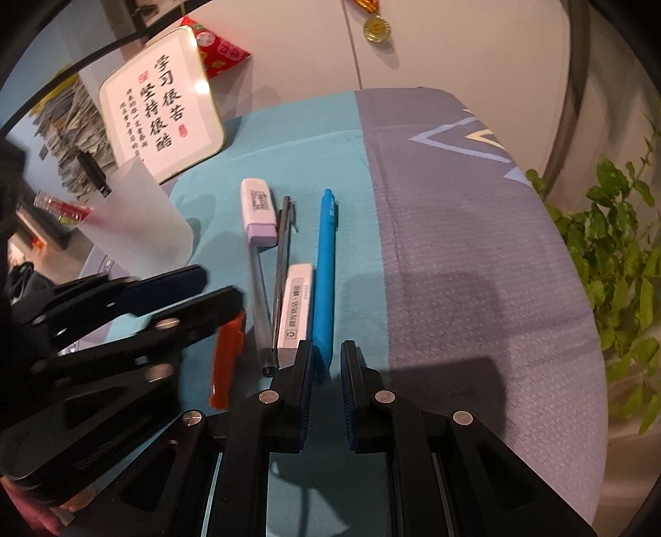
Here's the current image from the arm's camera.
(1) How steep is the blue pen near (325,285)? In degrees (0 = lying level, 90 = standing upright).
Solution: 1°
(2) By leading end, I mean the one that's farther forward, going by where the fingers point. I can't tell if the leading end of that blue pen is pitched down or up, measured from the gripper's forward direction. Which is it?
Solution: up
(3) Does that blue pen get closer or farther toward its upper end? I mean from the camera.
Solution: farther
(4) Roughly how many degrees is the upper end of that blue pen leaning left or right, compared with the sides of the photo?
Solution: 3° right
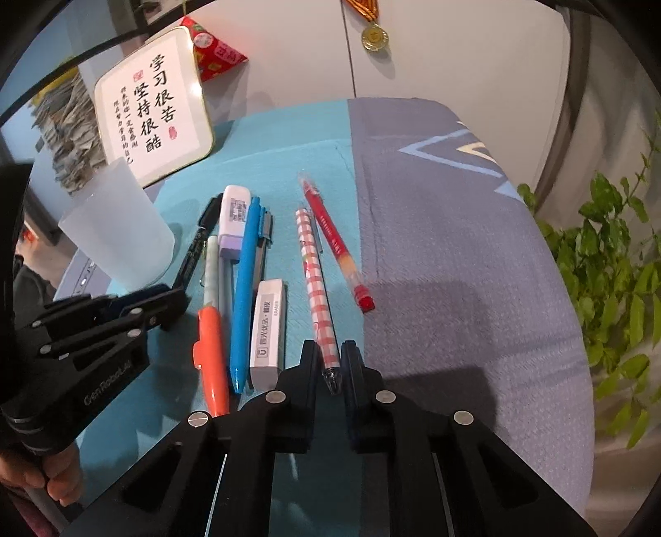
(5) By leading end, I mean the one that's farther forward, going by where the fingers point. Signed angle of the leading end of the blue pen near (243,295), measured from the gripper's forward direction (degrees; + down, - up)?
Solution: -43
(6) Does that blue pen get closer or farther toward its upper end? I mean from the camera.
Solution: farther
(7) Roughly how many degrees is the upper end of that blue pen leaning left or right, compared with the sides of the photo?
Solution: 5° right
